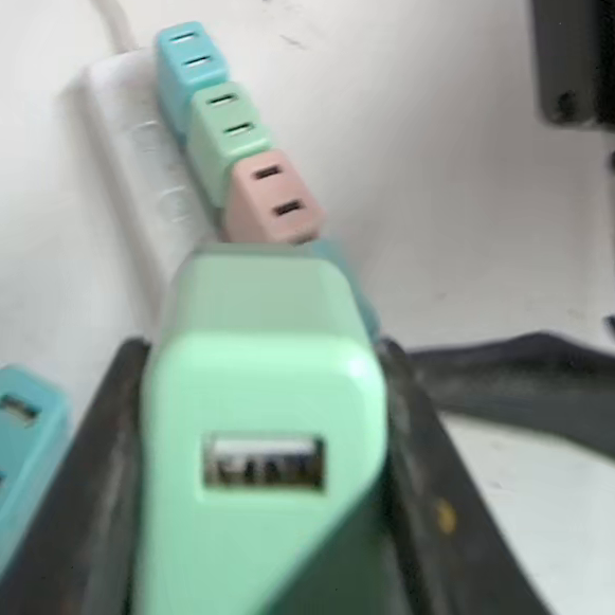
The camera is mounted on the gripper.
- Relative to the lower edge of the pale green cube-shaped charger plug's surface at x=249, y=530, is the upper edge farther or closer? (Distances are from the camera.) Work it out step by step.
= Normal (right, down, forward): [0.10, 0.38, -0.92]
Result: closer
